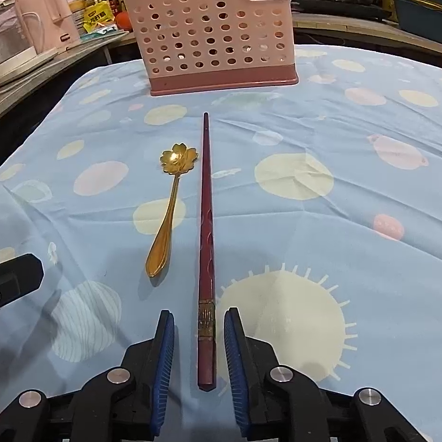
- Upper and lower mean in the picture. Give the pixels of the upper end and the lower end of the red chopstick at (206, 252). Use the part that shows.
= (206, 113) and (206, 391)
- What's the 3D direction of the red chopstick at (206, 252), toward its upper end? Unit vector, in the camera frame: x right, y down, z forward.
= (-0.03, -0.70, 0.71)
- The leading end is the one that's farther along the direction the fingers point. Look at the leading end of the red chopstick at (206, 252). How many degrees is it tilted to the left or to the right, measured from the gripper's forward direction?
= 1° right.
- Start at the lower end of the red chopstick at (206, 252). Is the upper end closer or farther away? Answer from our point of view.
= Farther away.
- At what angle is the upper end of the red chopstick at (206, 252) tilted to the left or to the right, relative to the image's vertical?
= 0°.
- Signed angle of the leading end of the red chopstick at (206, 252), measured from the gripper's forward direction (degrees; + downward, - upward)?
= -35
